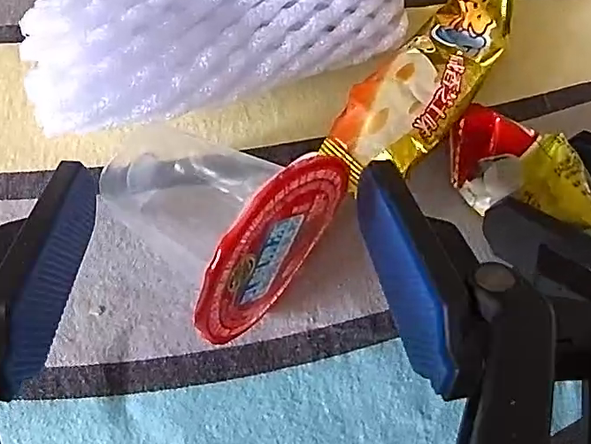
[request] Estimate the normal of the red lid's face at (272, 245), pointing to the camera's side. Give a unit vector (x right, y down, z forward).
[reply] [0.75, 0.52, -0.40]
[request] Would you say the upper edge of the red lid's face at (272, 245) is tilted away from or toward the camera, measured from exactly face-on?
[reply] toward the camera
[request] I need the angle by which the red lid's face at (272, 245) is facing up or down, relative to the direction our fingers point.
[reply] 12° down
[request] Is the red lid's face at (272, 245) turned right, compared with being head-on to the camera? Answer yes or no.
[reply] yes
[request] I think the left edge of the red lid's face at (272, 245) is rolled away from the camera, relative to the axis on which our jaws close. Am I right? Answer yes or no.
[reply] no
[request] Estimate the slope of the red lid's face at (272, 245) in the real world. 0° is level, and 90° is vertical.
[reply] 70°
